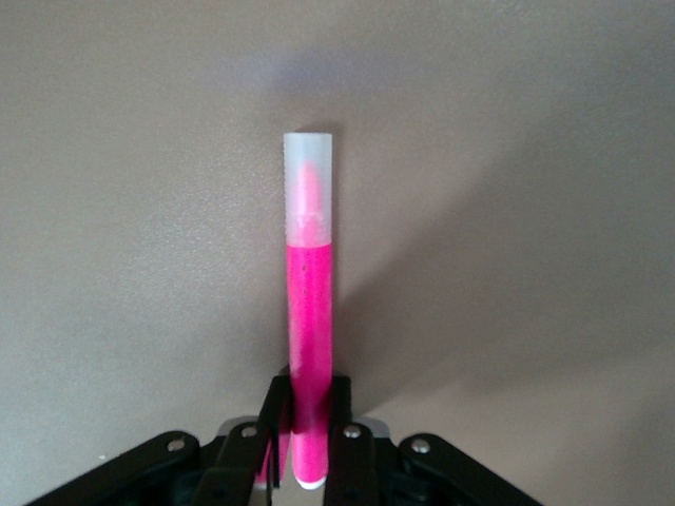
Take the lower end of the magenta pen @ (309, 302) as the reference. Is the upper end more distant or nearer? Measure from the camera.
Nearer.
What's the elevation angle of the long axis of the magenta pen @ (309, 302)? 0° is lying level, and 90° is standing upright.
2 degrees.
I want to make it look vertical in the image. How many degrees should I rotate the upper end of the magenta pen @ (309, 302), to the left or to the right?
0 degrees.
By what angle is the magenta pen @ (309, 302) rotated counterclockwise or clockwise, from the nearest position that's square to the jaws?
1 degree clockwise.
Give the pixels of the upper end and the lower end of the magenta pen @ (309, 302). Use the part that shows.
(308, 133) and (310, 488)
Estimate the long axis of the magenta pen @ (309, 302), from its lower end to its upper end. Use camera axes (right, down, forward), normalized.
x=0.01, y=-0.97, z=-0.23
